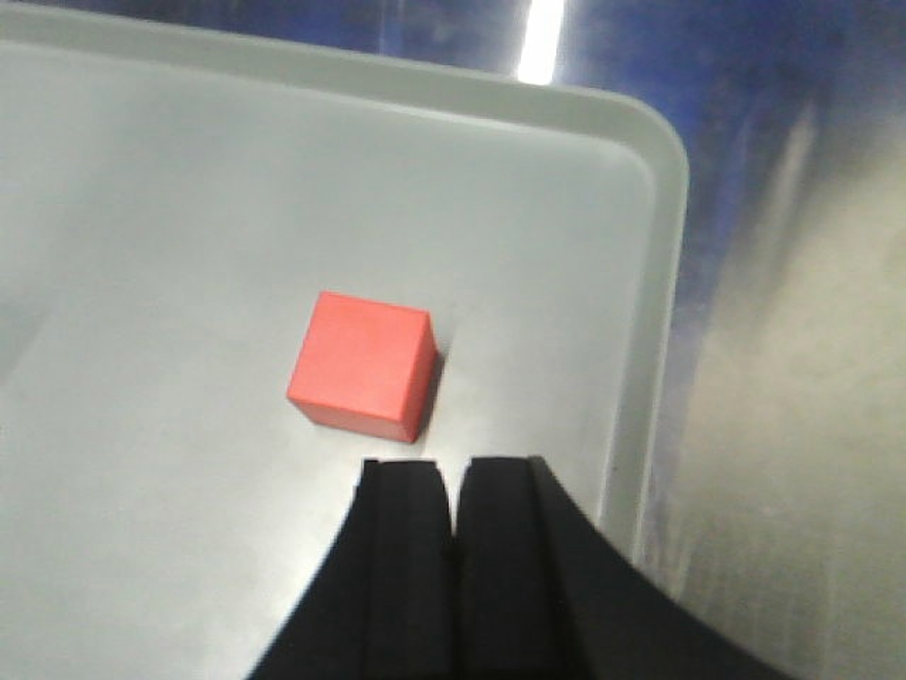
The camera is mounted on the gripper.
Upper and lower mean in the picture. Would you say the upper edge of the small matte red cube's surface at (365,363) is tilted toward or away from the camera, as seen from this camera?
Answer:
Away from the camera.
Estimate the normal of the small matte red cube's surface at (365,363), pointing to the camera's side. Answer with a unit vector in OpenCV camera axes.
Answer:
(-0.02, -0.33, -0.94)
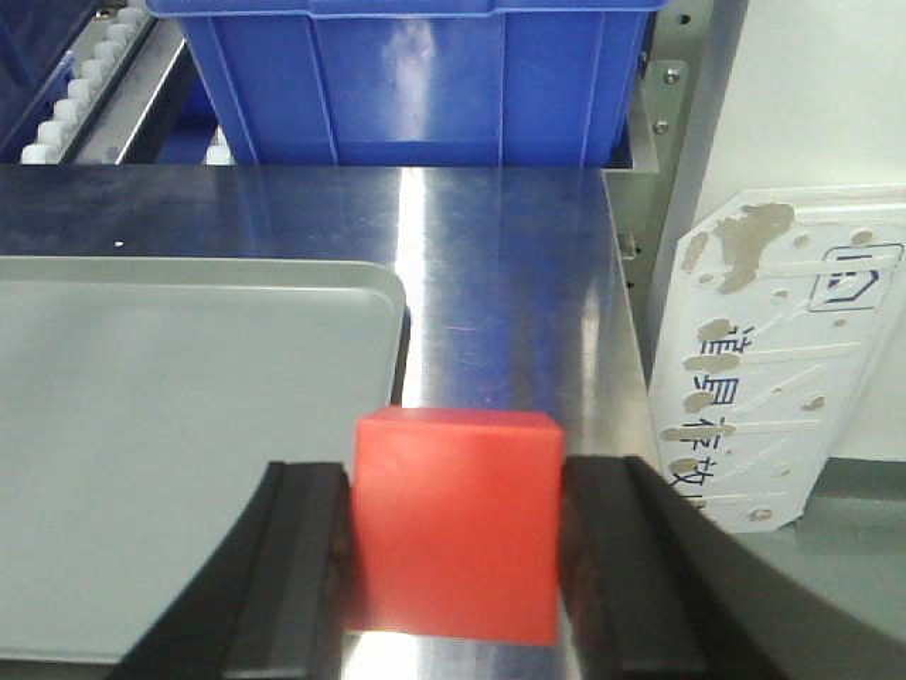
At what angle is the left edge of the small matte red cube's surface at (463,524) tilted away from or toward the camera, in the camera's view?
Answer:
Away from the camera by 3°.
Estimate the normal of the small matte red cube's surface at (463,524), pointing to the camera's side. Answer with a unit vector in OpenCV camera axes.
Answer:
(-0.07, 0.06, -1.00)
